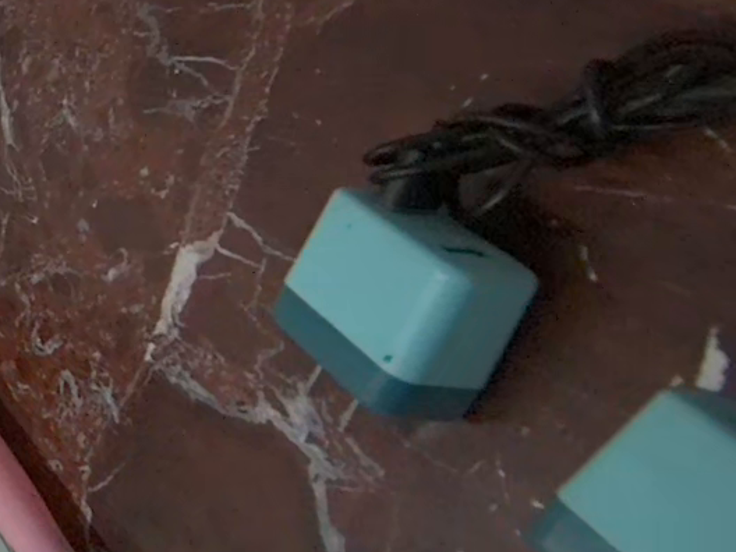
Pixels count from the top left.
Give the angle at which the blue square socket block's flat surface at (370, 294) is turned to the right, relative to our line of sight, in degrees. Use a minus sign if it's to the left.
-43
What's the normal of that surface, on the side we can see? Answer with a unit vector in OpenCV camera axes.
(-0.68, -0.03, -0.73)
